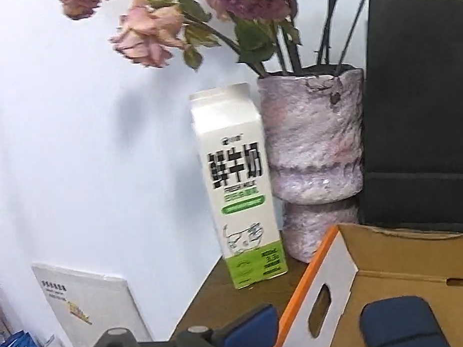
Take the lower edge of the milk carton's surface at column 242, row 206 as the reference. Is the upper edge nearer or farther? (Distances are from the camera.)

nearer

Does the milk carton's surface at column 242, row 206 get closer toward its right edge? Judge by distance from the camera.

no

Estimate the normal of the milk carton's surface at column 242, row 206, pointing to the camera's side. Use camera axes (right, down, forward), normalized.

[0.19, 0.28, -0.94]

